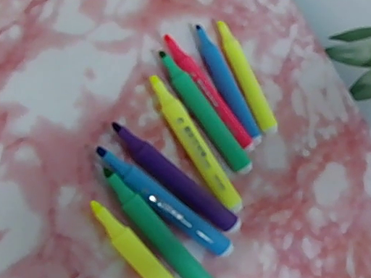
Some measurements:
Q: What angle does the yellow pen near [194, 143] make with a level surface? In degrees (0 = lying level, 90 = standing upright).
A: 1 degree
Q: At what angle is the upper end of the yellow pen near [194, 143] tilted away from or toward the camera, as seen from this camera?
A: 0 degrees
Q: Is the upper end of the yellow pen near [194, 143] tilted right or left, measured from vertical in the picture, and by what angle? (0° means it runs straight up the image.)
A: Left by 32 degrees
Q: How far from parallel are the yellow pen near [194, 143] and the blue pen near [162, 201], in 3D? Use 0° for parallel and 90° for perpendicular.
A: 25 degrees
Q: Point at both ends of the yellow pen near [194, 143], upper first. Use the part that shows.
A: [152, 75] and [237, 211]
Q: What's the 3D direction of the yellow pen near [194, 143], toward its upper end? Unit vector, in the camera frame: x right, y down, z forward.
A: x=-0.53, y=-0.85, z=0.02
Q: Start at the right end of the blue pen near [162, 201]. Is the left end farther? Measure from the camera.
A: No
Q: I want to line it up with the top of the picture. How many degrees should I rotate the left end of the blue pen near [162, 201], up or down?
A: Turn it down by 39 degrees
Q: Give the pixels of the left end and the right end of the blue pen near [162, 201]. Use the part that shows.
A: [97, 147] and [229, 252]
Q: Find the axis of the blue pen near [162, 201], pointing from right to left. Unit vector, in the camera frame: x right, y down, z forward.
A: x=-0.72, y=-0.63, z=-0.31
